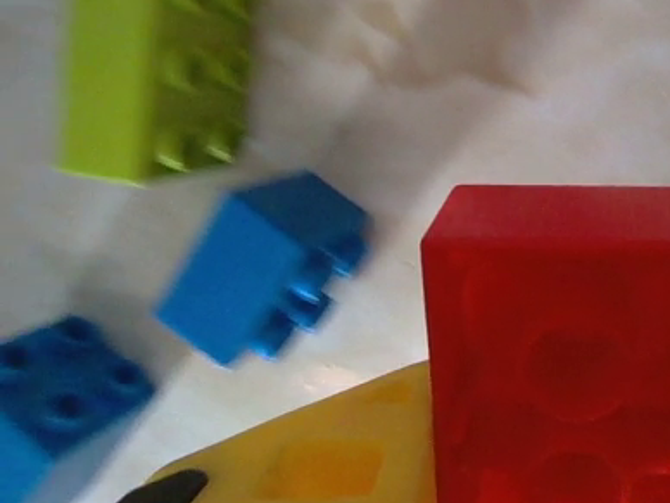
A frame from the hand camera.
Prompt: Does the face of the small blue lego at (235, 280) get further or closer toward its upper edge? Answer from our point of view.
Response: Closer.

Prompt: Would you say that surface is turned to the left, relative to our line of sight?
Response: Yes.

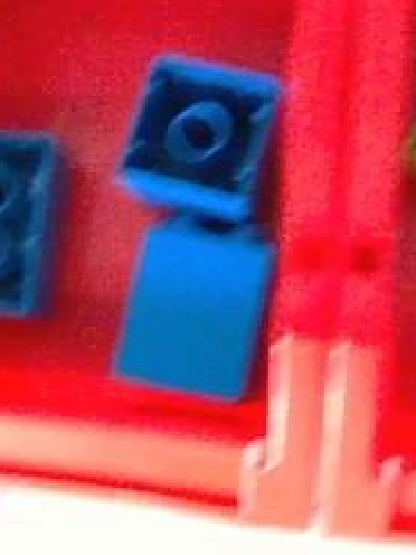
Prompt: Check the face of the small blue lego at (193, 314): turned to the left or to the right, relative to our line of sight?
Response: Left.

